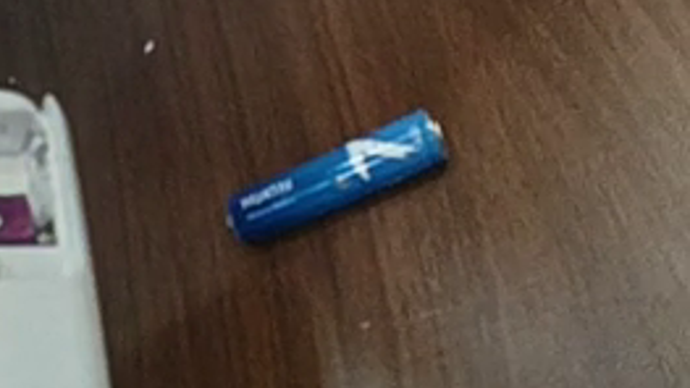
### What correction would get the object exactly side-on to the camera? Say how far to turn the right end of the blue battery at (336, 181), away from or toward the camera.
Turn it away from the camera by 10°

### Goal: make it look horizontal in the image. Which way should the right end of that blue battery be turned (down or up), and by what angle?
Turn it down by 24°

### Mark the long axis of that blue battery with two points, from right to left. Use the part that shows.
(442, 132) and (230, 227)

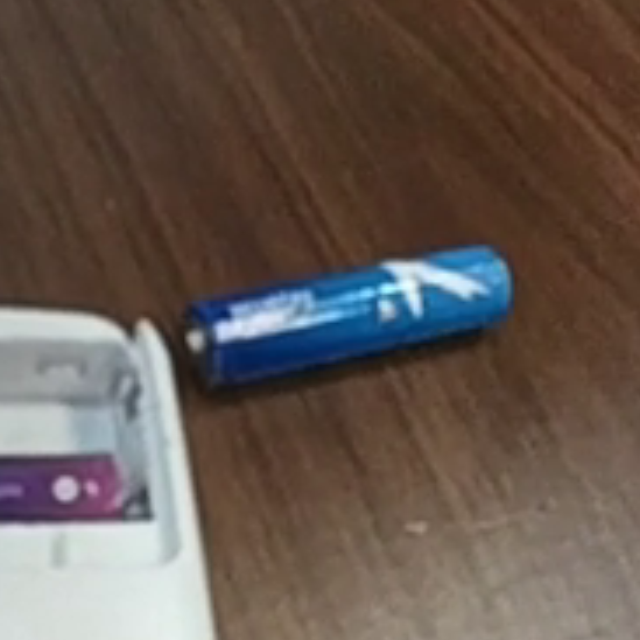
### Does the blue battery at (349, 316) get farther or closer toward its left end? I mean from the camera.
Closer

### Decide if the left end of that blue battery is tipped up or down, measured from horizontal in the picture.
Down

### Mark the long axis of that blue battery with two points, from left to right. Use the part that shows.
(187, 351) and (510, 280)

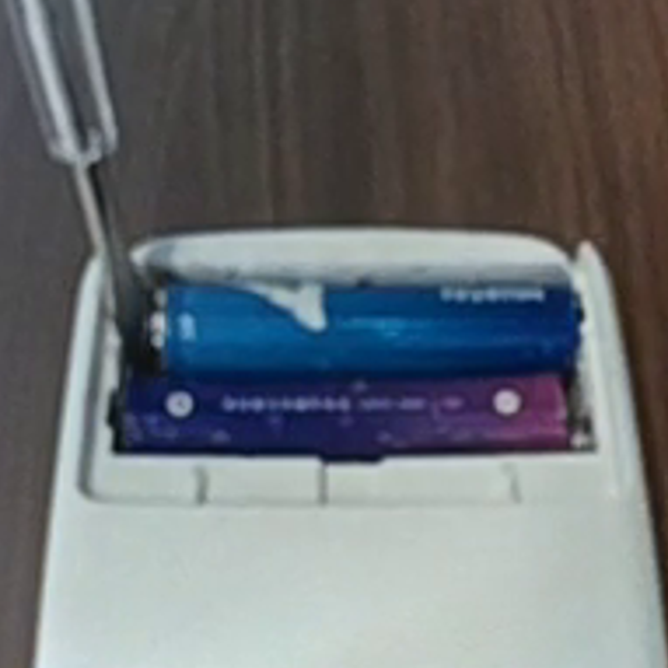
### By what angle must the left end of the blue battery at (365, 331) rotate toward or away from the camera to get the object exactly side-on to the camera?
Turn it away from the camera by 3°

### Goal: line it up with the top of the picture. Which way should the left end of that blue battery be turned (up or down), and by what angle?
Turn it up by 2°

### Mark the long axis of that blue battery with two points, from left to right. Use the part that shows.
(152, 336) and (579, 323)

